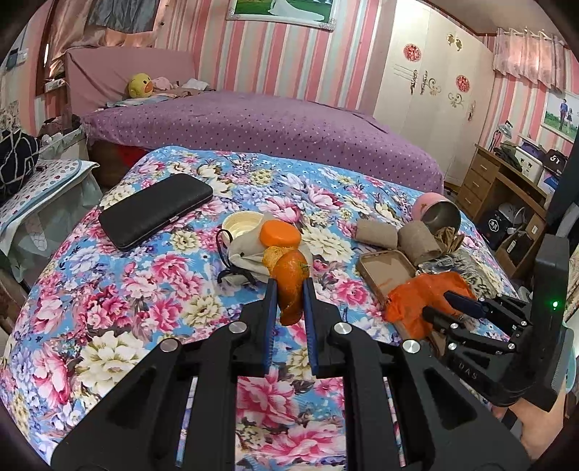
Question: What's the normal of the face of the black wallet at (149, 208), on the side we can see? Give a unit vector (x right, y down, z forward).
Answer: x=0.24, y=-0.72, z=-0.66

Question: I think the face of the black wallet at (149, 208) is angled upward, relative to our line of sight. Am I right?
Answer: yes

